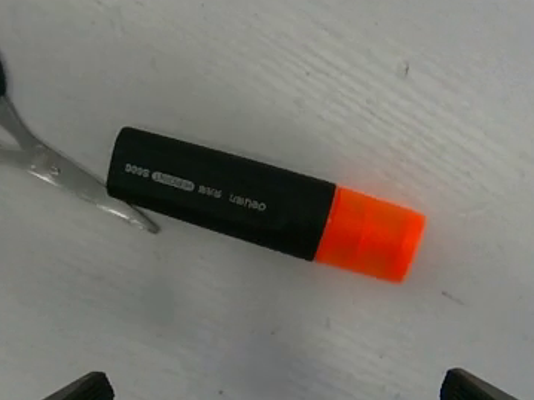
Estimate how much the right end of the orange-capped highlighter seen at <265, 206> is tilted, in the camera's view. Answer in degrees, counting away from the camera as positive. -2
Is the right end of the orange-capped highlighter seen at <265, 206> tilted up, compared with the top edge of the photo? Nope.
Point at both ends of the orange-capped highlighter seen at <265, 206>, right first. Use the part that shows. <415, 253> and <111, 159>
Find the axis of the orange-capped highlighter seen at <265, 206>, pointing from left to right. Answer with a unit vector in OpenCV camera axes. [0.96, 0.29, -0.03]
